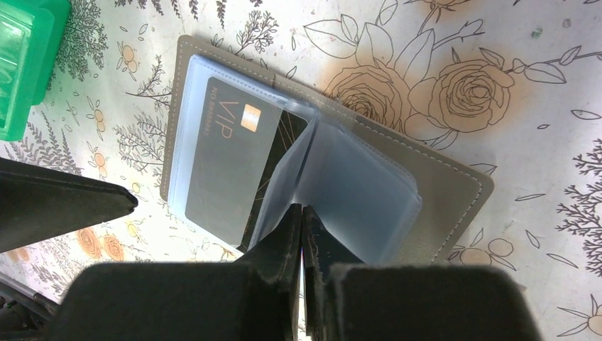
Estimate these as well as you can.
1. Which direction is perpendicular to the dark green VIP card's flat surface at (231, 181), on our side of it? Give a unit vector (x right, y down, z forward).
(-0.48, 0.32, -0.82)
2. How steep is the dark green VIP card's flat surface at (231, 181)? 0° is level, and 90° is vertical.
3°
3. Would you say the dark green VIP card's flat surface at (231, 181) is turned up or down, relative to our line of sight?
down
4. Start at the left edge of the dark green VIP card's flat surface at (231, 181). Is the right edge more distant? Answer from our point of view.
no
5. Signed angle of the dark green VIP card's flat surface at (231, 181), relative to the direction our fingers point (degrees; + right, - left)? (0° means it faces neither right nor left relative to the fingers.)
-31
